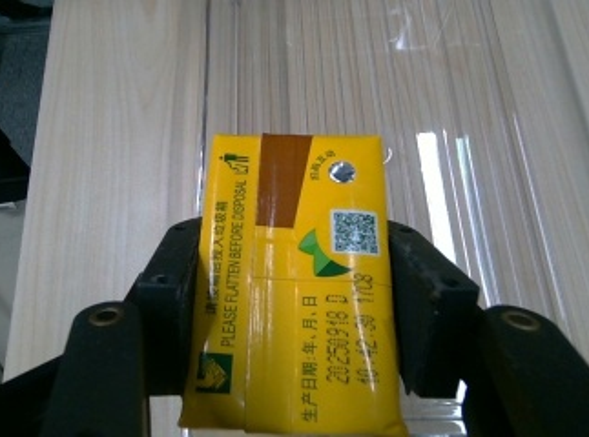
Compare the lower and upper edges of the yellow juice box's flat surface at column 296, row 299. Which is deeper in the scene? upper
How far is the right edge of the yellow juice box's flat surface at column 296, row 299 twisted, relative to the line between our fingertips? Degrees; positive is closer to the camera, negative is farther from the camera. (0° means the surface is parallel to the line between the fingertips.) -1
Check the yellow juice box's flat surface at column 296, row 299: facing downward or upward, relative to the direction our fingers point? up
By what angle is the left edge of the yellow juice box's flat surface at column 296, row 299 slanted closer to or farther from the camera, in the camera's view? 8° closer
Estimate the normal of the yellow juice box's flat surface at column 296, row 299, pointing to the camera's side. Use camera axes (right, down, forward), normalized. [0.12, -0.35, -0.93]
